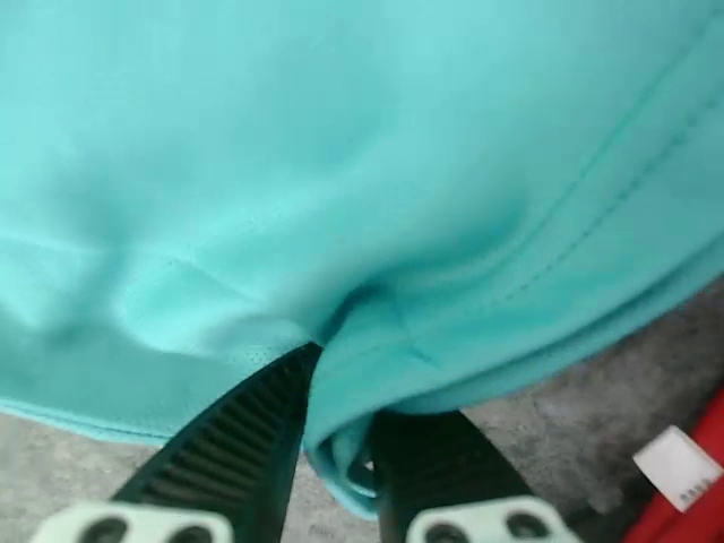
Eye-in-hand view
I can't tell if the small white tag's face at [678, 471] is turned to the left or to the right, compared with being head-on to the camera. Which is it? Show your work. Normal (right, down, forward): [-0.79, -0.04, -0.61]
Result: To the left
